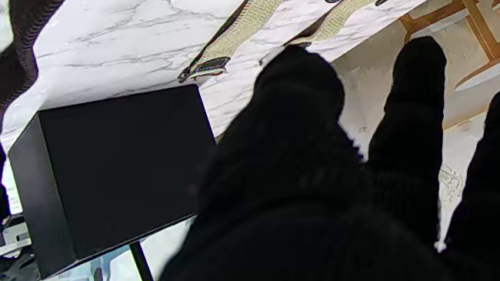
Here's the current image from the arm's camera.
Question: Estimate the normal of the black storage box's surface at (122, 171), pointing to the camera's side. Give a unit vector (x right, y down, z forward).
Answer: x=0.42, y=-0.27, z=-0.87

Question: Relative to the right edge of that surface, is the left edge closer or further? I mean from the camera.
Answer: Closer

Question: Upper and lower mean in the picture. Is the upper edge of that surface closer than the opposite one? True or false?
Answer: False

